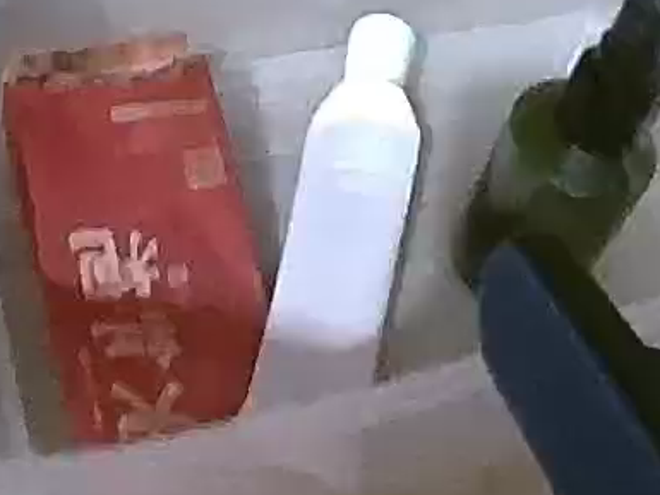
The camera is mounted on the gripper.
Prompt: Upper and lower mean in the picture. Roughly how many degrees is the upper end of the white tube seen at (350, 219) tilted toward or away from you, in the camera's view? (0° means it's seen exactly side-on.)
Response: 37° away

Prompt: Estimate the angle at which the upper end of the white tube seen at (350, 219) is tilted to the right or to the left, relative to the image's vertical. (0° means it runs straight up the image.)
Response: 12° right

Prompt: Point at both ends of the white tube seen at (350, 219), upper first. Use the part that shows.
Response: (388, 13) and (303, 423)

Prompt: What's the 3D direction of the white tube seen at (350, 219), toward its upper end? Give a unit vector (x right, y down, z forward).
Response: [0.17, -0.81, 0.56]

